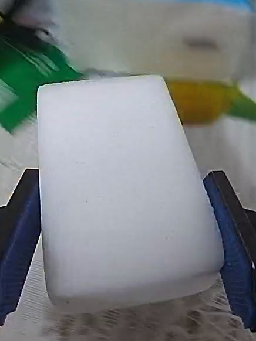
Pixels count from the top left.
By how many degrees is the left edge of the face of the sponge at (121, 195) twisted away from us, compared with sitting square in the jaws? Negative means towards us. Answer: 2
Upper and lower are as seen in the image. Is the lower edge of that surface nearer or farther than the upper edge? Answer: nearer
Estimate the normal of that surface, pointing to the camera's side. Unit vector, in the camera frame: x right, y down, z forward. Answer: x=-0.03, y=-0.53, z=-0.85
